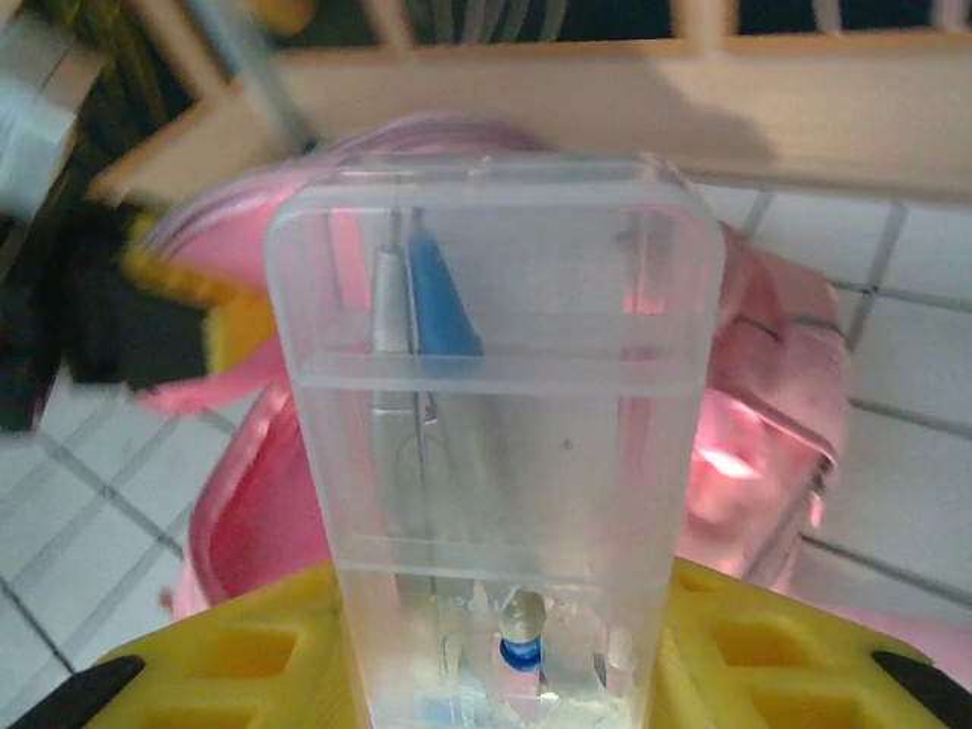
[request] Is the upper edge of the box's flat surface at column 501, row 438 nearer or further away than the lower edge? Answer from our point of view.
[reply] Nearer
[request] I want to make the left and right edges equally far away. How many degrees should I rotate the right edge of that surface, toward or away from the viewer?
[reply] Turn it 7° away from the viewer
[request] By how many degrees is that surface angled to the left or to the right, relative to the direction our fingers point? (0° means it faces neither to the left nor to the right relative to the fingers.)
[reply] 7° to the left
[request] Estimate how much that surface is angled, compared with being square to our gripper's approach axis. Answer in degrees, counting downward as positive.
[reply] -4
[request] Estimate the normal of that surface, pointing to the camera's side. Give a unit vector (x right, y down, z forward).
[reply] x=-0.13, y=0.37, z=-0.92
